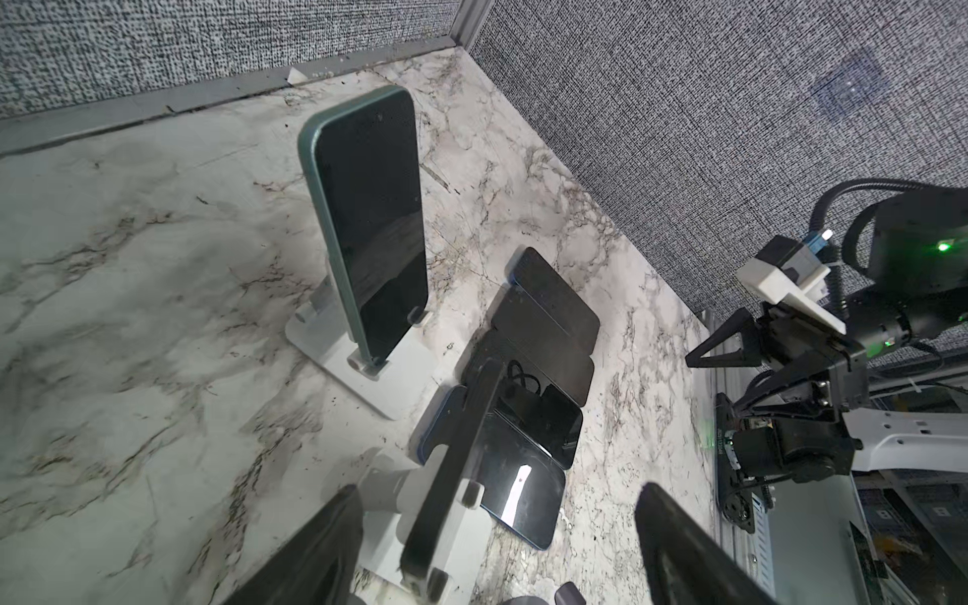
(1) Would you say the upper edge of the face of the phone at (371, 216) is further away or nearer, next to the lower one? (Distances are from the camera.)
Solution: Nearer.
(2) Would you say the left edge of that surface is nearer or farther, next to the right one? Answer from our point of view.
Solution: Nearer.
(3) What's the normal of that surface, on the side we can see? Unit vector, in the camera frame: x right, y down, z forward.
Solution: [0.90, 0.34, -0.26]
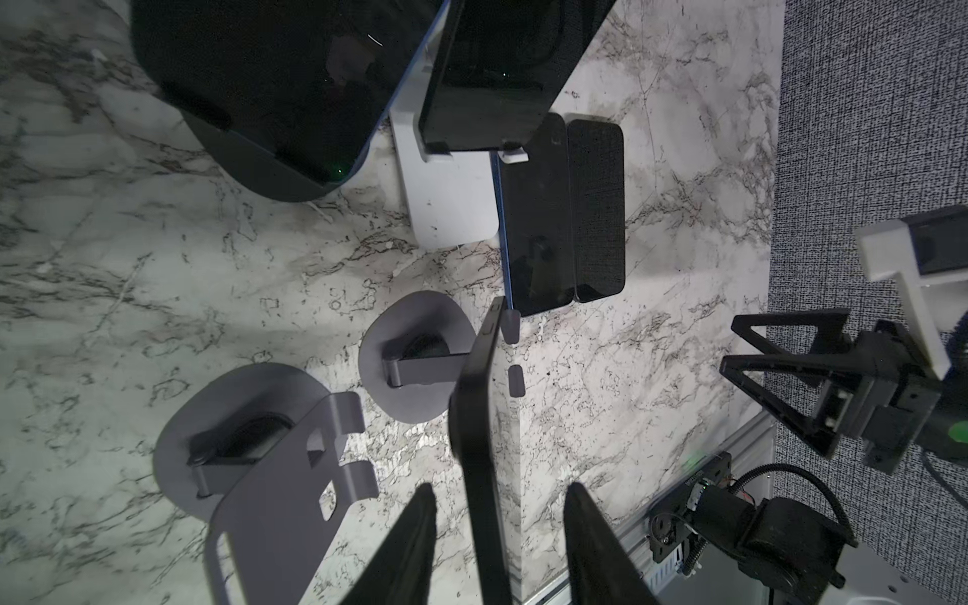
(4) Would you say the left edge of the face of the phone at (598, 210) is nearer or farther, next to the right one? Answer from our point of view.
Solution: Nearer.
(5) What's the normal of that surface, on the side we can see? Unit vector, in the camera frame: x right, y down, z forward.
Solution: [0.52, 0.10, -0.85]
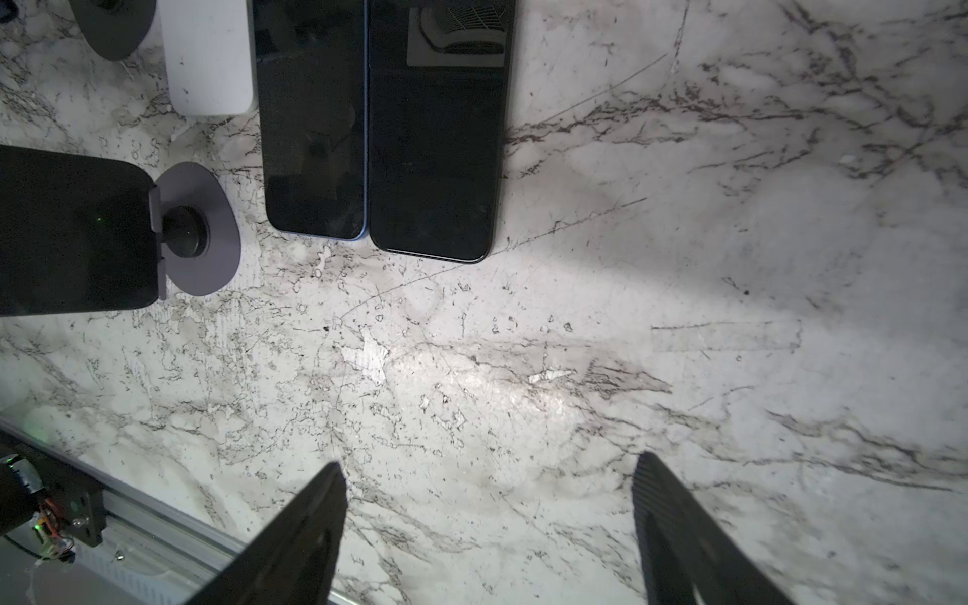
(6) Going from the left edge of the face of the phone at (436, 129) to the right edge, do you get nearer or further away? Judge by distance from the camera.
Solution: Nearer.
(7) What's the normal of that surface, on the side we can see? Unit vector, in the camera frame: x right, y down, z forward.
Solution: [-0.26, 0.23, -0.94]
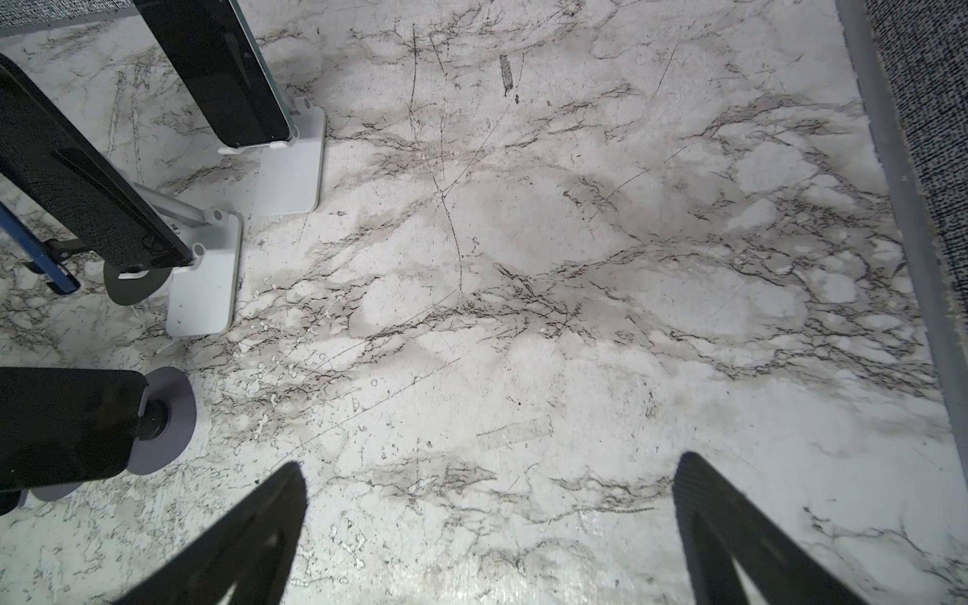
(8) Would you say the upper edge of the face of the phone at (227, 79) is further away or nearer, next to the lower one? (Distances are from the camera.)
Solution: Nearer.
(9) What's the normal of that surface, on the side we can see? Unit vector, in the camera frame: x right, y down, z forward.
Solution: [-0.04, 0.72, -0.69]
